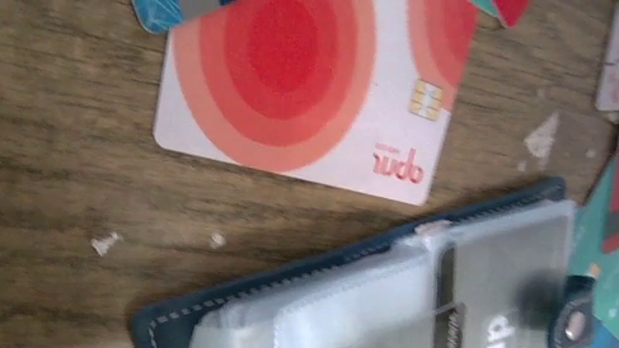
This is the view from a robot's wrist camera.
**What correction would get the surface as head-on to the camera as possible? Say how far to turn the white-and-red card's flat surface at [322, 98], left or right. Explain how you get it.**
Normal (right, down, forward): (0.60, 0.09, -0.79)
Result: Turn it 38° left

